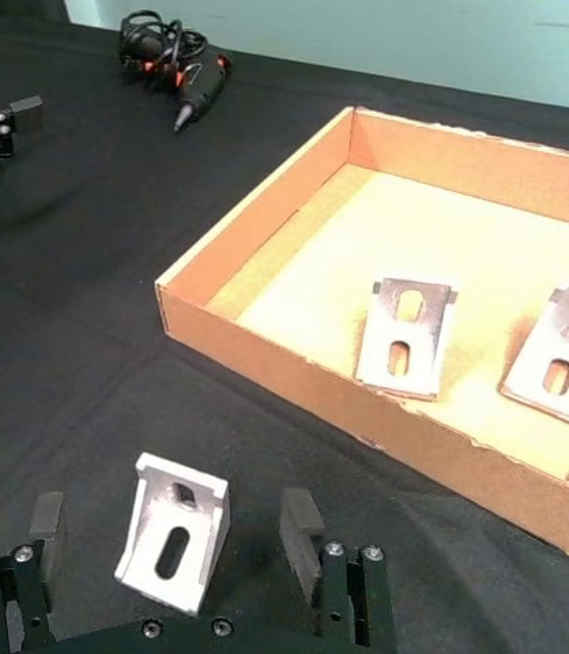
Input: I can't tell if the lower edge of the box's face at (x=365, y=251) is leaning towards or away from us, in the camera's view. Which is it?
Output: towards us
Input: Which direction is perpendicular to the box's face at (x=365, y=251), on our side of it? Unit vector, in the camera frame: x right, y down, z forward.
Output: (0.05, -0.66, -0.75)
